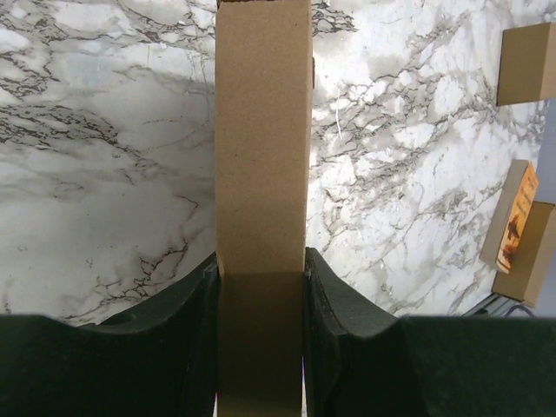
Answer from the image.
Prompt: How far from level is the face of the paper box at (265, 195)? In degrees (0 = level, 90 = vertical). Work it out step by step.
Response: Normal (right, down, forward): x=-0.03, y=0.15, z=-0.99
Up: x=0.62, y=0.19, z=-0.76
Result: 40 deg

